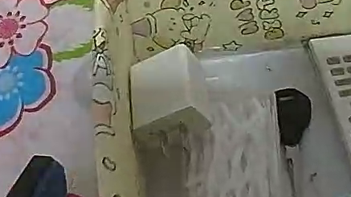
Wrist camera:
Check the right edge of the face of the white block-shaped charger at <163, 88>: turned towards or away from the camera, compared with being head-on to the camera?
Towards the camera
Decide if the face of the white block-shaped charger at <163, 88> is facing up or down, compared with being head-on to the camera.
Up
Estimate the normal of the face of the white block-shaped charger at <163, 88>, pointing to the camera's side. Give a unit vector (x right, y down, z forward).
x=-0.46, y=-0.44, z=-0.77
